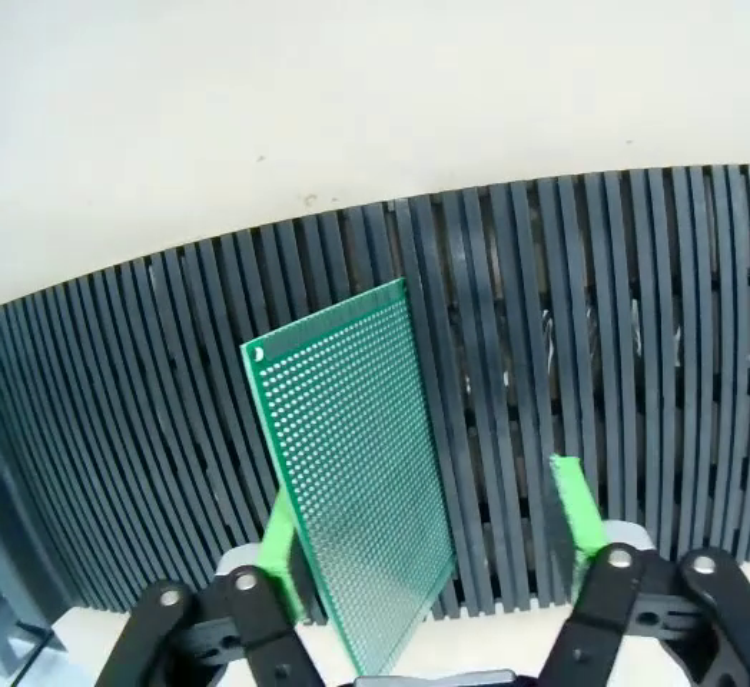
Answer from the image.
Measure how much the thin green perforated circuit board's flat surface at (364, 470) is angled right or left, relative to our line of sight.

56° right.

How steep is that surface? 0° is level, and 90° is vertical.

69°.

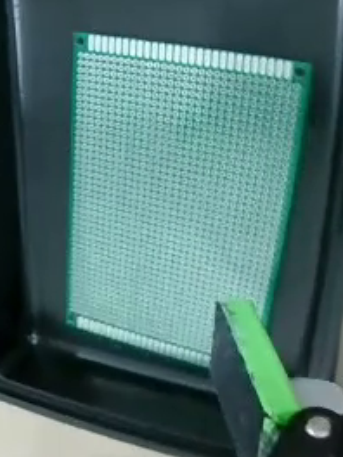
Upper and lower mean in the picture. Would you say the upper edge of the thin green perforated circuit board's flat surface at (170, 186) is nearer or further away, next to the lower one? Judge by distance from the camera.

Nearer.

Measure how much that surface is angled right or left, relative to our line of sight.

21° left.

